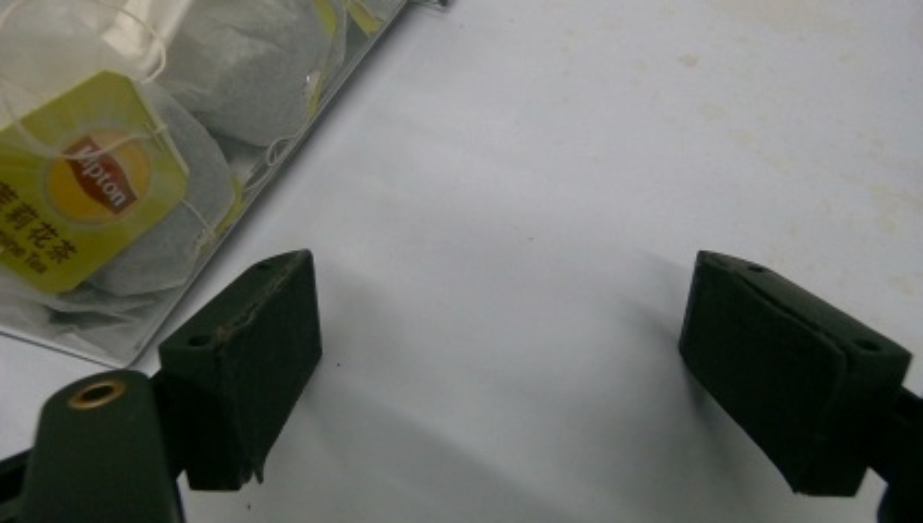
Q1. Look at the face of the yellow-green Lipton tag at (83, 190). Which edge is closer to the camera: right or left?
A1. left

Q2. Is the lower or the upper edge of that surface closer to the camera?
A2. upper

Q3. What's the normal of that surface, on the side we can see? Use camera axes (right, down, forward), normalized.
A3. x=0.89, y=0.40, z=-0.23

